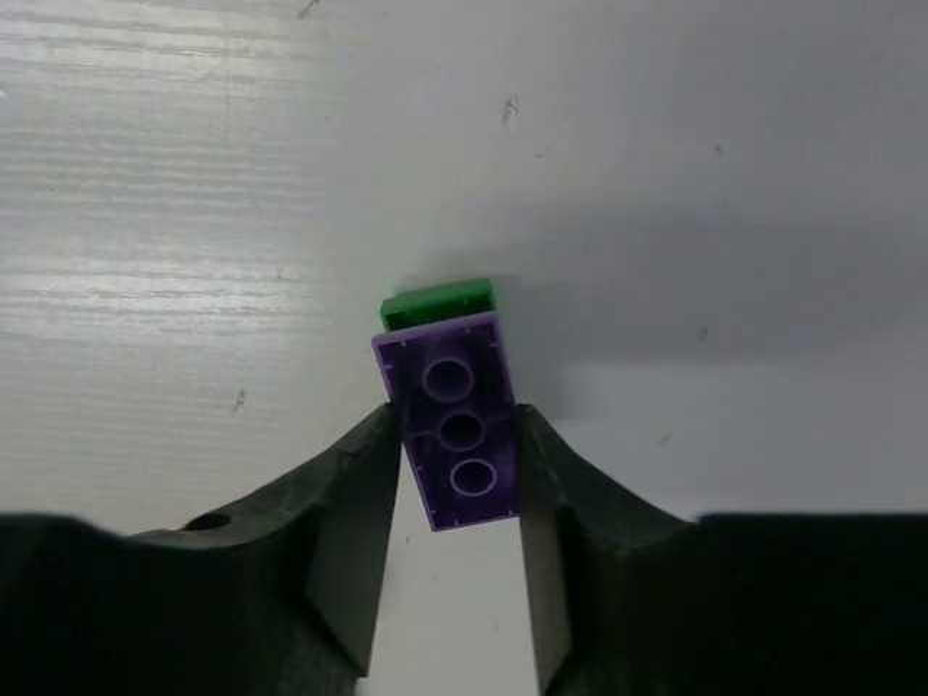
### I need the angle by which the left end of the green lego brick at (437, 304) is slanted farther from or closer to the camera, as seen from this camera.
4 deg farther

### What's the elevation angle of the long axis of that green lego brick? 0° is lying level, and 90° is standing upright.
2 deg

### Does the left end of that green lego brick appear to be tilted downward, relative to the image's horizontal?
yes

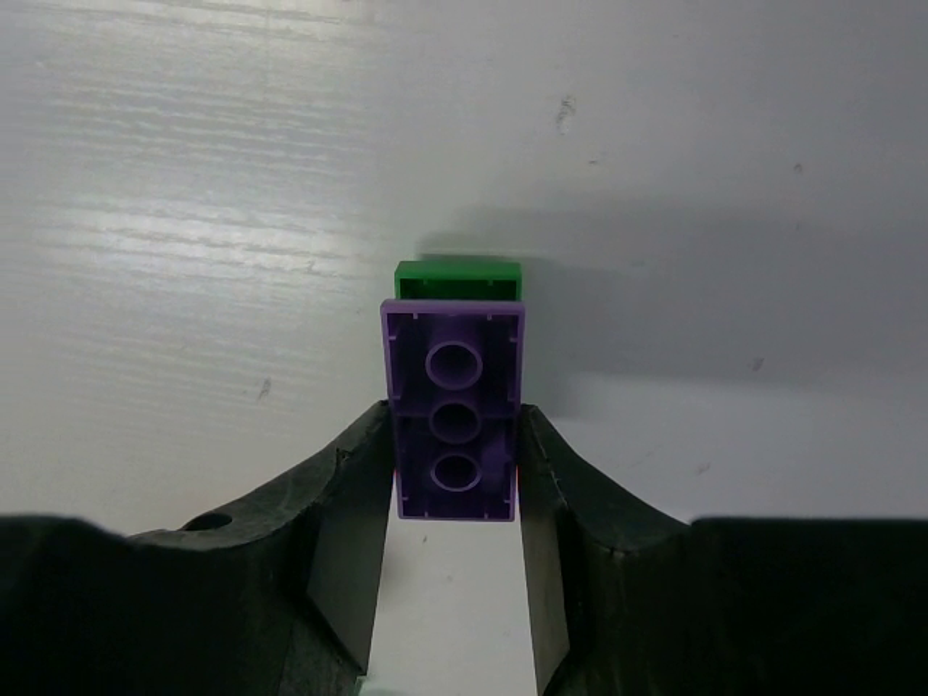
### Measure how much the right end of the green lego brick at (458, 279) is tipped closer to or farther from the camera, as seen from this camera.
2 deg closer

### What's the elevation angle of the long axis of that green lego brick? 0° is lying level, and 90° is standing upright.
3 deg

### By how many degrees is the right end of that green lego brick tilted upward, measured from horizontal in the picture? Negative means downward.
0

